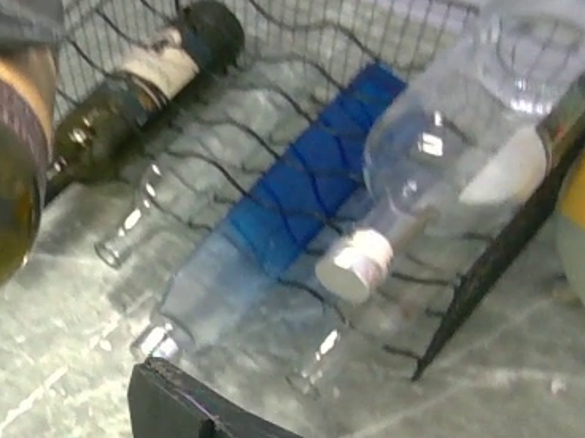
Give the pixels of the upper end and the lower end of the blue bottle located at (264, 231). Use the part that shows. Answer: (396, 74) and (148, 367)
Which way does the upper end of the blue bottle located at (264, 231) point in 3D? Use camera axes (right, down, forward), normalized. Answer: [0.54, -0.70, 0.48]
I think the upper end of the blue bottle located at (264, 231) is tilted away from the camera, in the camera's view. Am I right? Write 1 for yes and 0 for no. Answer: 1
